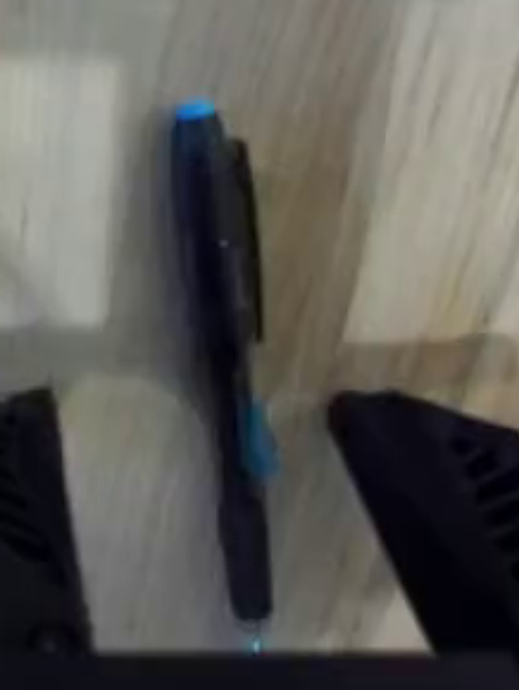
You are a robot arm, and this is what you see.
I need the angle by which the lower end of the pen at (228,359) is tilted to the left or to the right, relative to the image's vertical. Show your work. Ends: lower (253,624); upper (203,98)
Result: right by 5°
